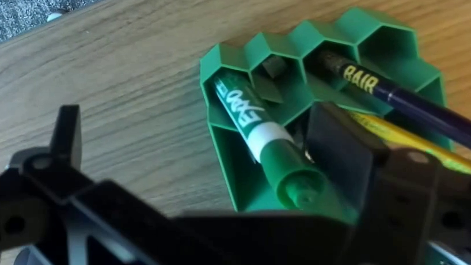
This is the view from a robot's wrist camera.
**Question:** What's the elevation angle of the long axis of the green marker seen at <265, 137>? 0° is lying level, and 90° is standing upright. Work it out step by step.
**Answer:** Ends: upper <222, 72>; lower <313, 209>
Axis, lower to upper (right, down, forward): x=-0.28, y=-0.53, z=0.80
Up: x=0.03, y=0.45, z=-0.89
Result: 74°

